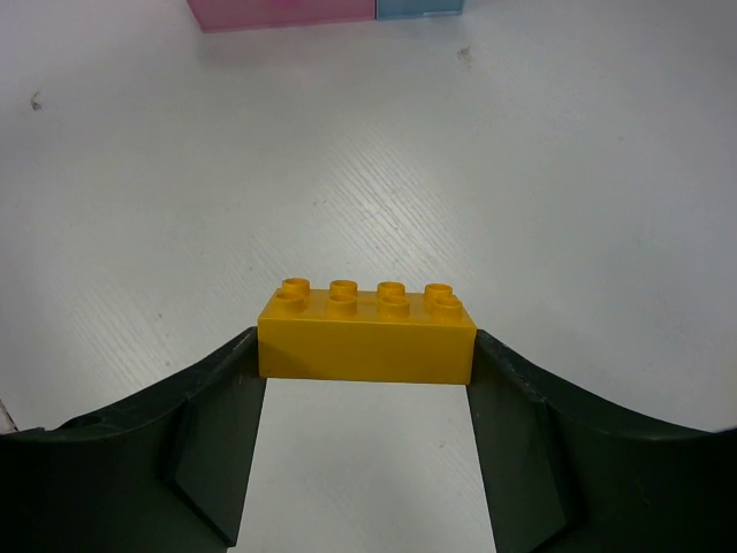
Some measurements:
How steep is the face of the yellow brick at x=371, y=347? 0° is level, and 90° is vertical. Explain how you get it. Normal (right, down, forward): (0.03, 0.25, -0.97)
Up: (-0.01, -0.23, -0.97)
Result: 28 degrees.
